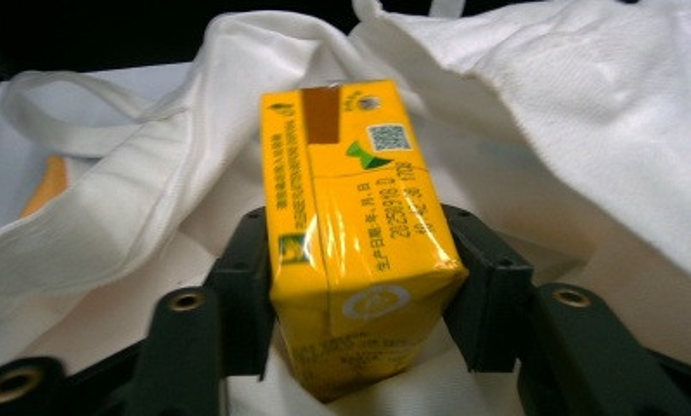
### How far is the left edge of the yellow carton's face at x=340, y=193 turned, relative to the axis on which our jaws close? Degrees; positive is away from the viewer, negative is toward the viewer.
2

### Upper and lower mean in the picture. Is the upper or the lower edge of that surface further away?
the upper edge

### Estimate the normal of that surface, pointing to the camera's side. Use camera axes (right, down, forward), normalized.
(0.02, -0.54, -0.84)

